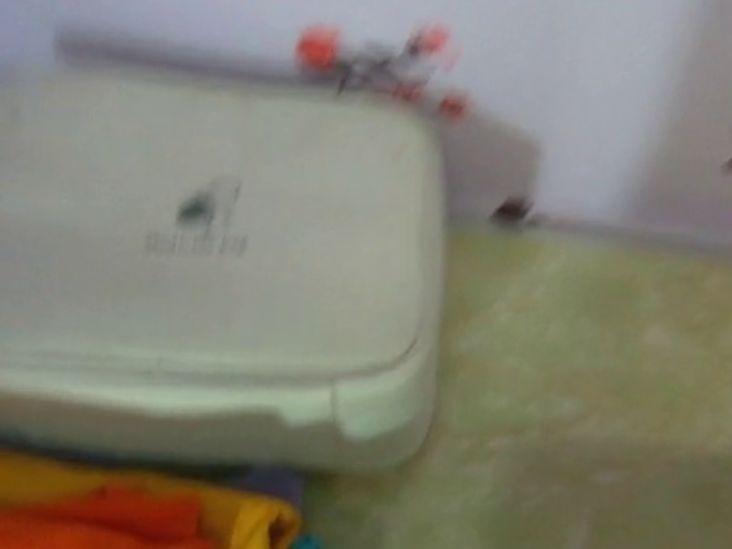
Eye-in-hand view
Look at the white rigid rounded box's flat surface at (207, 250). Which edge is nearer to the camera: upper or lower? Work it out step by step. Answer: Normal (right, down, forward): x=-0.03, y=-0.67, z=-0.74
Result: the lower edge
